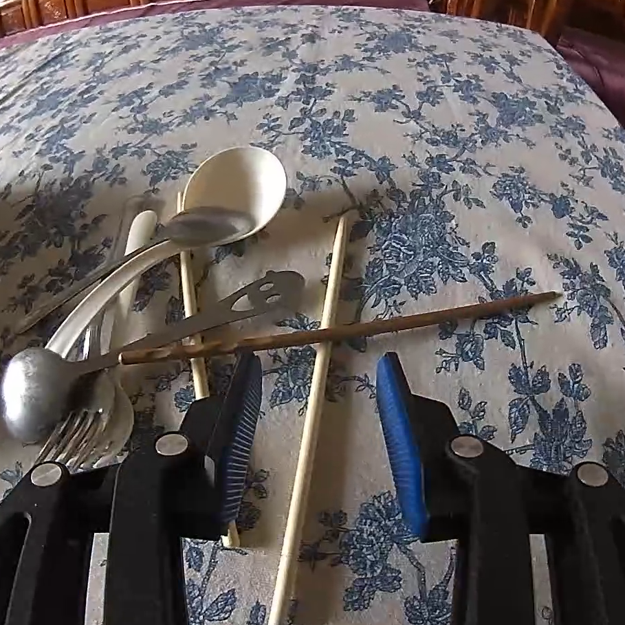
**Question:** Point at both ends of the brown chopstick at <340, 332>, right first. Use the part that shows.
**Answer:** <560, 294> and <119, 357>

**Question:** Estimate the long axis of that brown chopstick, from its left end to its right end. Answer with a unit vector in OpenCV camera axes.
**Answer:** [0.99, -0.13, 0.06]

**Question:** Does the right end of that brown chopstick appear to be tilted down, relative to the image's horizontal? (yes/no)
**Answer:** no

